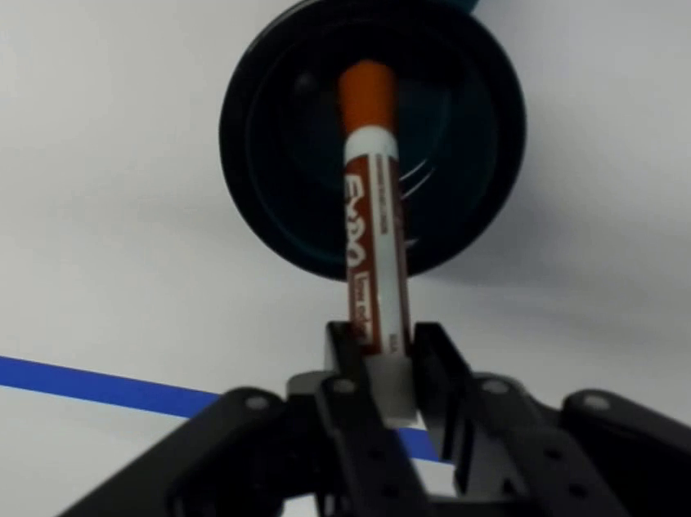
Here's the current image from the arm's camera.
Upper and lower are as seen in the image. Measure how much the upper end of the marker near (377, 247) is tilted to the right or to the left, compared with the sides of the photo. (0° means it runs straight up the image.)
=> 4° to the left
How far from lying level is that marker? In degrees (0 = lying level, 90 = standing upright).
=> 51°
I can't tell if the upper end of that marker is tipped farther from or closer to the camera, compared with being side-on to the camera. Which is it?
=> Farther from the camera
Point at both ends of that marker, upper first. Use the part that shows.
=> (364, 60) and (390, 426)
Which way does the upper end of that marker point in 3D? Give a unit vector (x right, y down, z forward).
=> (-0.05, -0.89, 0.45)
